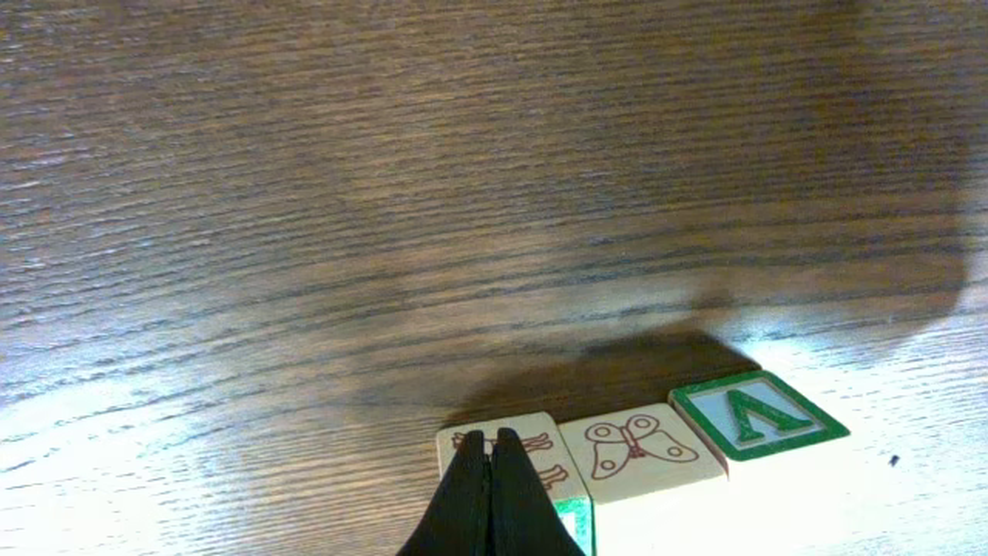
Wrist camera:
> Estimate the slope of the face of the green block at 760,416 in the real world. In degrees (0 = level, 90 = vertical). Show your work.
Normal (right, down, forward): [-0.10, -0.89, -0.45]
Up: [0.17, 0.32, -0.93]
Result: 83 degrees
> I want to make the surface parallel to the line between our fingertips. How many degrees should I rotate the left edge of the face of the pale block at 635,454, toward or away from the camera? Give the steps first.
Normal (right, down, forward): [-0.07, -0.90, -0.42]
Line between the fingertips: [1.00, 0.01, 0.00]
Result: turn it 5 degrees toward the camera
